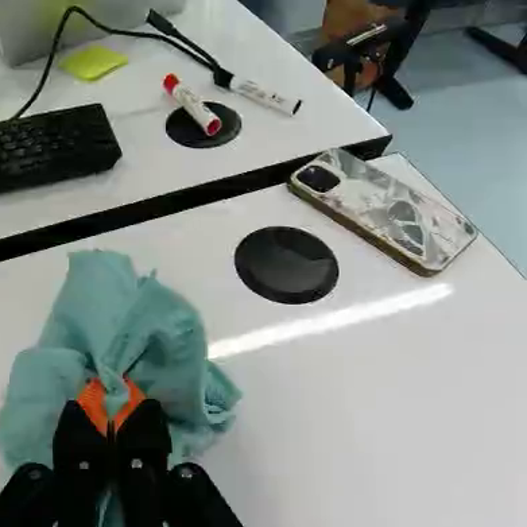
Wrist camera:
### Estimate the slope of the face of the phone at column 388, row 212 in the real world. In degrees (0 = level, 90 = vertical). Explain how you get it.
Normal (right, down, forward): (0.27, -0.61, -0.74)
Up: (0.28, -0.61, -0.74)
Result: 1 deg

